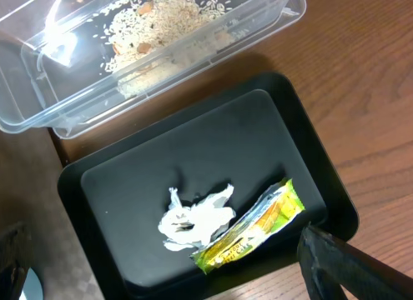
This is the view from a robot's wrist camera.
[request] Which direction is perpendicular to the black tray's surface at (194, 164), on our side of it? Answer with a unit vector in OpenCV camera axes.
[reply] x=0.04, y=-0.02, z=-1.00
